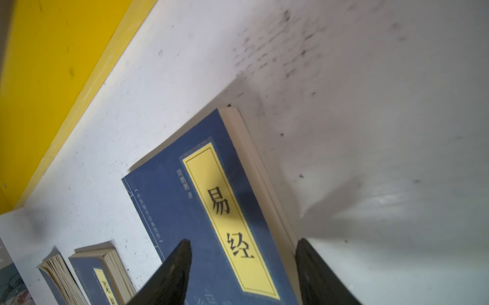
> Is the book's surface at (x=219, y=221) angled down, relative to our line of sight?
yes
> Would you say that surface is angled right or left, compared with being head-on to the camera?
left
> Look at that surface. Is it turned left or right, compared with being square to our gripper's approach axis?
left
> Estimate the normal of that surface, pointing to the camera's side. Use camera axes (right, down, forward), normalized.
(-0.47, 0.24, -0.85)
